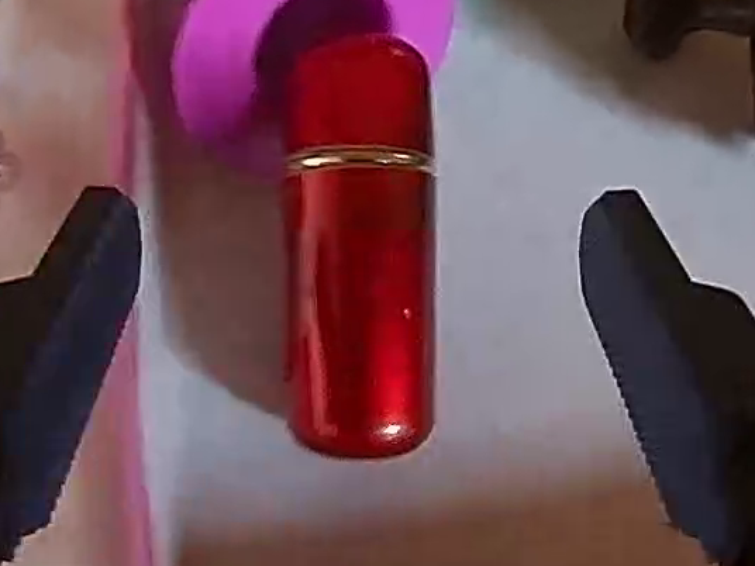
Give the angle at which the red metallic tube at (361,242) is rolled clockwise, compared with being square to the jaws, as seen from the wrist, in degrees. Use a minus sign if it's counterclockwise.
0
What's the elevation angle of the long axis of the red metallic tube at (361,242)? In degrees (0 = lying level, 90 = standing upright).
16 degrees
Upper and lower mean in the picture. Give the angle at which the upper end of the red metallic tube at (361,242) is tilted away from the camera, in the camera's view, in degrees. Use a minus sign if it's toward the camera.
5
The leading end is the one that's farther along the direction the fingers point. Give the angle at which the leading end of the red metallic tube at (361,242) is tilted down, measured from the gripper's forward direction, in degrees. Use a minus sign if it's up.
-53
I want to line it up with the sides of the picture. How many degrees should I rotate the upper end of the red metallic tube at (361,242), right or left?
0 degrees
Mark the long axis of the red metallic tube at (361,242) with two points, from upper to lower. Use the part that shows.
(362,23) and (359,459)
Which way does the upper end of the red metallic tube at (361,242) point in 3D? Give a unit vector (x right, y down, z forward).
x=0.00, y=-1.00, z=0.03
